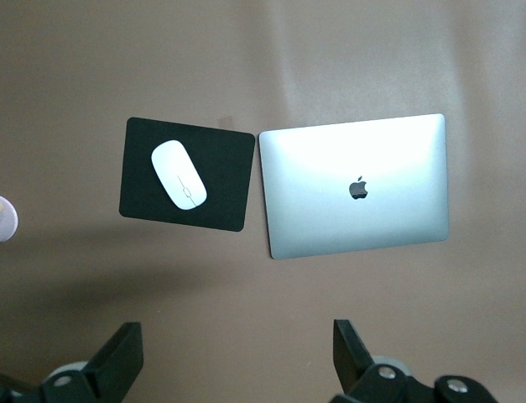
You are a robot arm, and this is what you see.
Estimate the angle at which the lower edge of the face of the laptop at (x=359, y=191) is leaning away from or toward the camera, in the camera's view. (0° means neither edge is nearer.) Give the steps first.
Normal (right, down, forward): [0.03, 0.11, -0.99]
Result: 5 degrees away from the camera.

